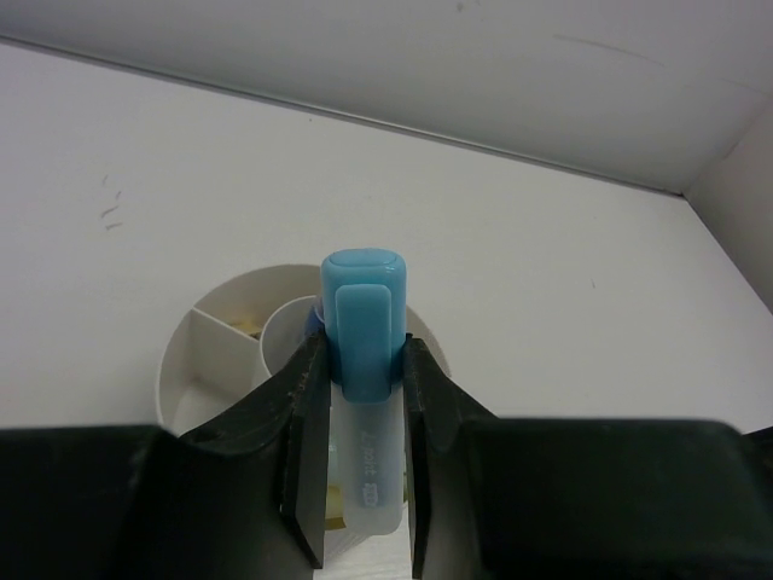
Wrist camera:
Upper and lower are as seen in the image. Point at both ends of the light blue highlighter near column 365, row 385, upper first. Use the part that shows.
column 359, row 249 and column 373, row 535
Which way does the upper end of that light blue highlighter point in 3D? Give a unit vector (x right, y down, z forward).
(-0.02, -0.87, -0.50)
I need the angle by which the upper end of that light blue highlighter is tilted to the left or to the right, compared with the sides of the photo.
left by 3 degrees
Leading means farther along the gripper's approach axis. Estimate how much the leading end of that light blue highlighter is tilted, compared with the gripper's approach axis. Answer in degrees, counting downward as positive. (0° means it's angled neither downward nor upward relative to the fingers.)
-70
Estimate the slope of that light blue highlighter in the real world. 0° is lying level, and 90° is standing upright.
64 degrees
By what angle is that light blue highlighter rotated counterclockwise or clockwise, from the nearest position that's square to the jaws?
0 degrees
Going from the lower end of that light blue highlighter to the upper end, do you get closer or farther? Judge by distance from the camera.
closer
